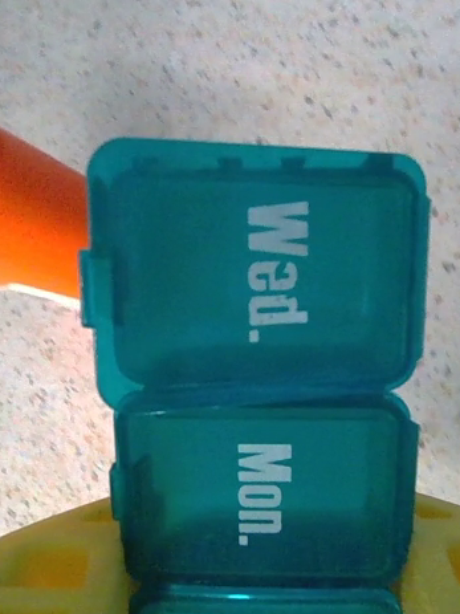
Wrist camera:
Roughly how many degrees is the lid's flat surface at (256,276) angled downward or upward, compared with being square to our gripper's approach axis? 16 deg upward.
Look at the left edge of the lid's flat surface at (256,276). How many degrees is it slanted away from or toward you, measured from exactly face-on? 1 deg away from me.
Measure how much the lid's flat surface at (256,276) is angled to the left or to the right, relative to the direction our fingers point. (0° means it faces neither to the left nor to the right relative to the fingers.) 0 deg.
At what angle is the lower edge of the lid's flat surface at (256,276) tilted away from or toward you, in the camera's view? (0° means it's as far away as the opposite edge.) 5 deg away from me.
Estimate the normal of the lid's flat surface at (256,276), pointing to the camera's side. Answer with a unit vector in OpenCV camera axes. [-0.06, 0.15, -0.99]
